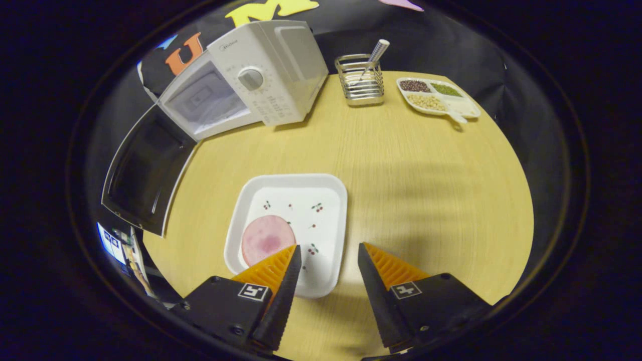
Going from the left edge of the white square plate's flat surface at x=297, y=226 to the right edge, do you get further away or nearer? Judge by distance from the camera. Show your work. Normal (right, down, forward): [-0.28, -0.47, -0.84]
Result: Nearer
